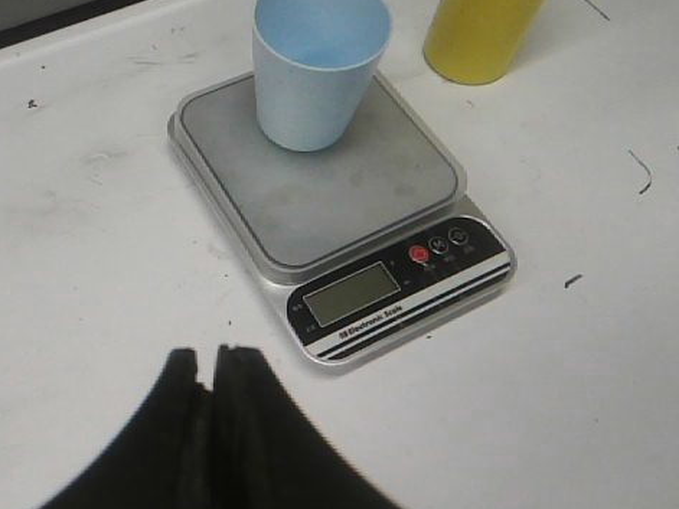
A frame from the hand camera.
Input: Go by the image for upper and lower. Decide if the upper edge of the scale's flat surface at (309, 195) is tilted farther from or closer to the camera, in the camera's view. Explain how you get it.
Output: Normal (right, down, forward): [0.19, -0.48, -0.85]
Result: Farther.
